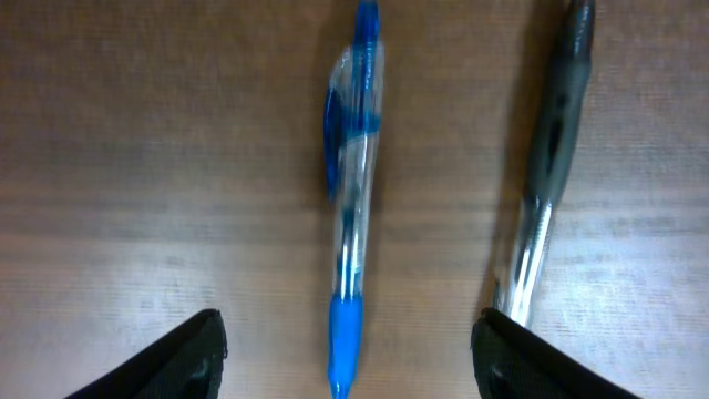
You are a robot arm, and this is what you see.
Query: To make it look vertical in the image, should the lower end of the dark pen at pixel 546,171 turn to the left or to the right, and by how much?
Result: turn it 13 degrees right
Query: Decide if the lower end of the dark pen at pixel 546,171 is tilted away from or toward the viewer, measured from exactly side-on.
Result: away
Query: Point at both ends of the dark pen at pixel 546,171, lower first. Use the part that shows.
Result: 511,322 and 584,0
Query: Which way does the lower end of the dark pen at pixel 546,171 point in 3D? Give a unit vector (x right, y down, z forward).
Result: [0.02, 0.90, 0.44]
